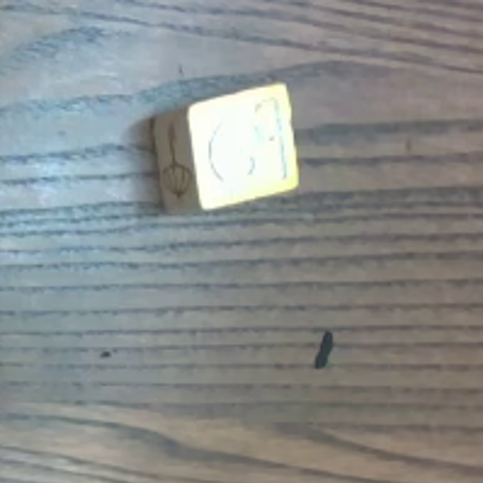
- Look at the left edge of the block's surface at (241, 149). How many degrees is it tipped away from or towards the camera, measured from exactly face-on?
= Towards by 25°.
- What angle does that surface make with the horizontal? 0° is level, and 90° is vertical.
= 1°.
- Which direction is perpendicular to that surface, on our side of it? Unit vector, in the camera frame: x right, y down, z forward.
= (0.43, 0.05, -0.90)
